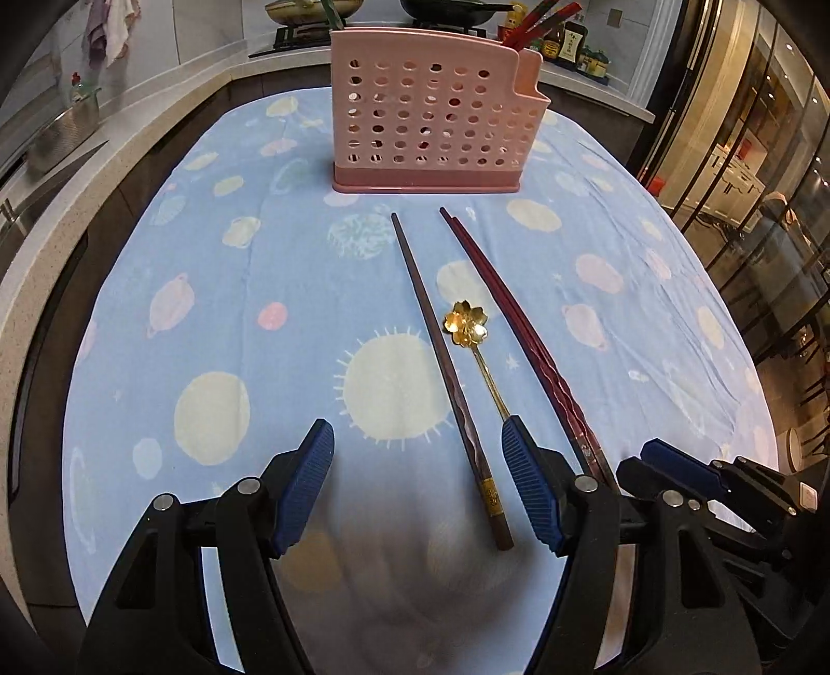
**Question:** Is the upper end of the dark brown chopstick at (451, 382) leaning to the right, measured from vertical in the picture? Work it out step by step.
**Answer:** Ends: upper (392, 213); lower (506, 550)
Result: no

